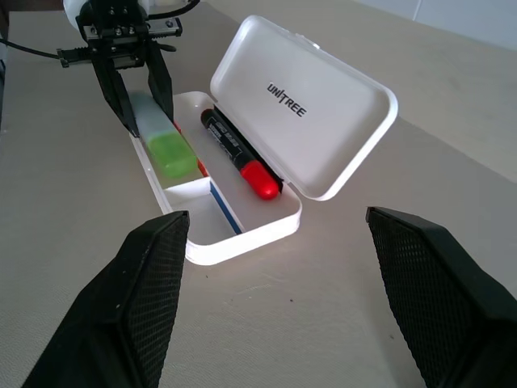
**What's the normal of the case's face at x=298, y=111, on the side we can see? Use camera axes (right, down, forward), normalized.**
[-0.68, -0.12, -0.72]

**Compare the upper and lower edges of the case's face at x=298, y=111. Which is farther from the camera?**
the upper edge

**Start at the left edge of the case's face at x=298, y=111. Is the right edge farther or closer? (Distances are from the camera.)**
closer

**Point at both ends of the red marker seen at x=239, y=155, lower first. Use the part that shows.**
x=274, y=198 and x=204, y=111

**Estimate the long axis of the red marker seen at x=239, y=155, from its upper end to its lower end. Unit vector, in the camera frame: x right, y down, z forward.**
[0.50, 0.64, -0.58]

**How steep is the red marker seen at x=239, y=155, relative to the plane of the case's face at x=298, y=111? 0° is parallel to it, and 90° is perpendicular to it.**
1 deg

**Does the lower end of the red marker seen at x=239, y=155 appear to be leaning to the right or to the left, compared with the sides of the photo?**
to the right

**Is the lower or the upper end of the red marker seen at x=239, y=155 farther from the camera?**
the upper end

